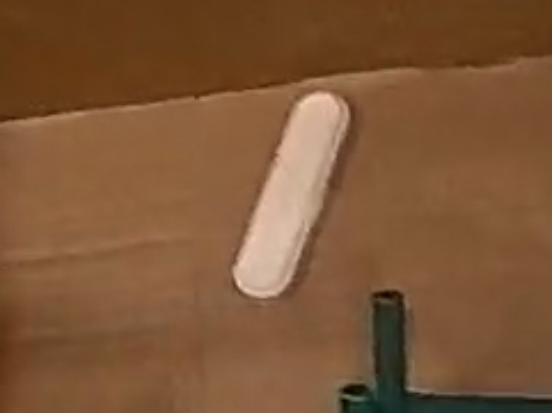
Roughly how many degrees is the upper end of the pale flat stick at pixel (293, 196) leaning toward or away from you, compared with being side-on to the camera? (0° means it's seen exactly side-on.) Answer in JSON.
{"direction": "away", "degrees": 17}
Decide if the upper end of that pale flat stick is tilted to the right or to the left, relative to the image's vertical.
Right.
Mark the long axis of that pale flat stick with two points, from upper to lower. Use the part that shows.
(333, 91) and (254, 301)
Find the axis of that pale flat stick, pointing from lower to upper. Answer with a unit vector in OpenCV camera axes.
x=0.34, y=-0.90, z=0.27
